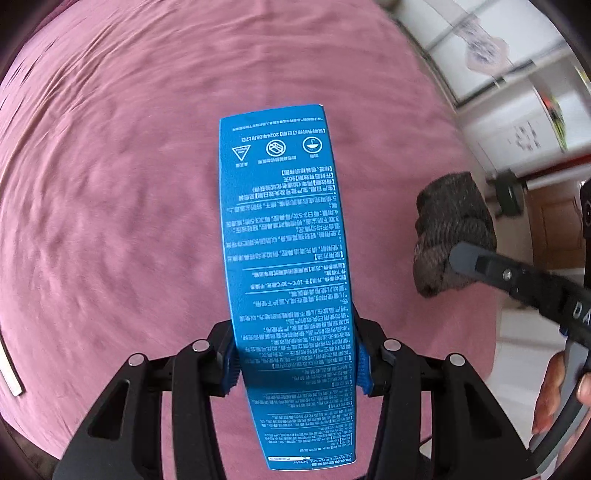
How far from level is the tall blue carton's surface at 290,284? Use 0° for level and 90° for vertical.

15 degrees

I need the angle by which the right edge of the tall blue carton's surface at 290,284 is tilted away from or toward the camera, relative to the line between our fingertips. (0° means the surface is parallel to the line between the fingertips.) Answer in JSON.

{"direction": "none", "degrees": 0}

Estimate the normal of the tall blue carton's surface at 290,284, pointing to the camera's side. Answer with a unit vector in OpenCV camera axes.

(0.01, -0.06, -1.00)

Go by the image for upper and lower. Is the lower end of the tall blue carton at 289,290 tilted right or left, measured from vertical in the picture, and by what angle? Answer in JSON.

{"direction": "right", "degrees": 6}

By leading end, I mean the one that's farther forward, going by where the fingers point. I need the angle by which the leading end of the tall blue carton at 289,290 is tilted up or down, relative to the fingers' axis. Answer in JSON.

{"direction": "up", "degrees": 73}

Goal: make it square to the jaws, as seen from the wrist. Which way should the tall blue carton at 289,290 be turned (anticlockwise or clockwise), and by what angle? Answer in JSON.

{"turn": "clockwise", "degrees": 6}

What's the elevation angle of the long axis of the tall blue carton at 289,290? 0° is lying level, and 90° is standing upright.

3 degrees

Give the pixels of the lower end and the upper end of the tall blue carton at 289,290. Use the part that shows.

310,471 and 273,106

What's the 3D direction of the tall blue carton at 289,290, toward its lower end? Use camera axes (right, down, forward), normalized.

(0.10, 0.99, -0.06)

